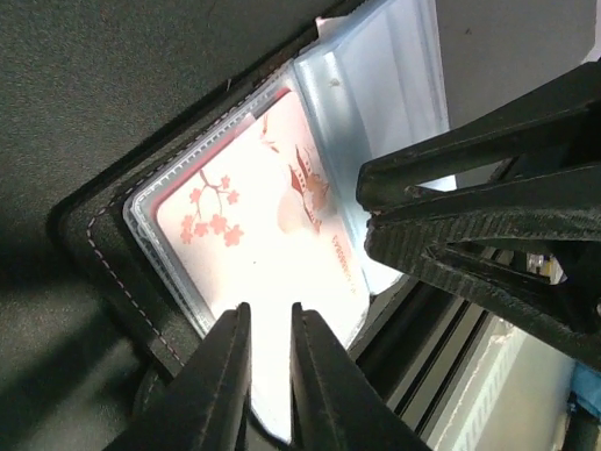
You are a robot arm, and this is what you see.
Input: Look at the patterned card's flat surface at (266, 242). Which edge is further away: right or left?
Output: the right edge
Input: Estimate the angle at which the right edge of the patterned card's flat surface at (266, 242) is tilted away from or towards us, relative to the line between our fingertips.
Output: away from us by 48 degrees
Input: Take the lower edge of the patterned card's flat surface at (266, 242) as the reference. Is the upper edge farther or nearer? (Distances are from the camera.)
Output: nearer
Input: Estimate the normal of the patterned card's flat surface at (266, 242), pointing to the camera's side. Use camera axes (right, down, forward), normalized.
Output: x=0.78, y=0.16, z=-0.61
